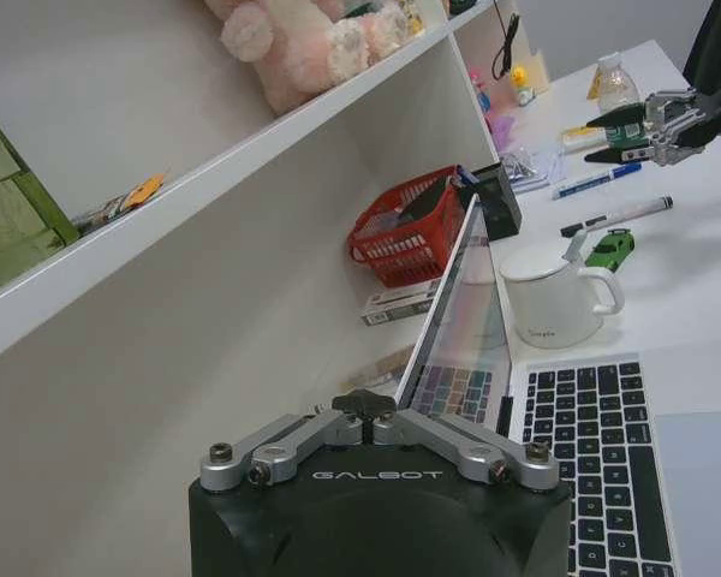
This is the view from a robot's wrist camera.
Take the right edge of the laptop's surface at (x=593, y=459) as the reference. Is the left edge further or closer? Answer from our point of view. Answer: further
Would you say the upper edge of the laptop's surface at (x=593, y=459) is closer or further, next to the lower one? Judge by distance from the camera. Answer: further
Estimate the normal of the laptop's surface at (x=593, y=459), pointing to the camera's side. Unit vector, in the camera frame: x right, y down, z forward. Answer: [-0.43, -0.82, -0.38]
